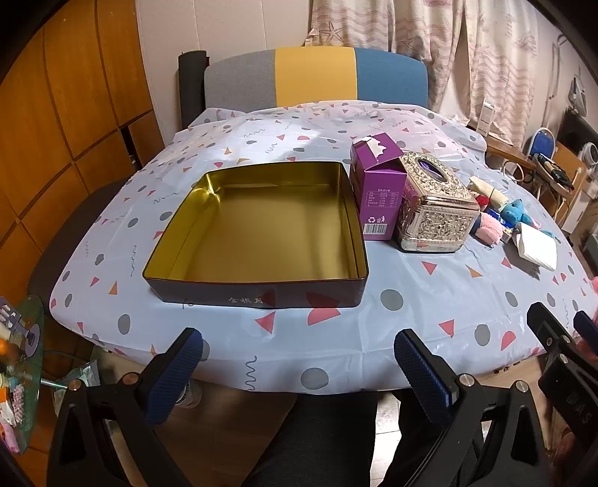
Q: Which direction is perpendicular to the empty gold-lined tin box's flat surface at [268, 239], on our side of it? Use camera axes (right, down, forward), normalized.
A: x=-0.05, y=-0.71, z=-0.70
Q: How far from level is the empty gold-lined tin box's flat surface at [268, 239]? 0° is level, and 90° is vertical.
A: 2 degrees.
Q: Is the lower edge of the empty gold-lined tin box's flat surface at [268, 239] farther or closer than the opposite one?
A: Closer.
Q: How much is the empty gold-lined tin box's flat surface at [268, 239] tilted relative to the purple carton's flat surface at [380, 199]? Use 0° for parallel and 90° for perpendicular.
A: 89 degrees.
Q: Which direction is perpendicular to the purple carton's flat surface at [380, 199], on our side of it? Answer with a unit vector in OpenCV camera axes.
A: x=-0.01, y=0.69, z=-0.73
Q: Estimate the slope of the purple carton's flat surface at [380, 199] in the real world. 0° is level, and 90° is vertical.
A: 87 degrees.
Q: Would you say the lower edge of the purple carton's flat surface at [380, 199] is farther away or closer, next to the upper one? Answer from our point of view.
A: Farther away.
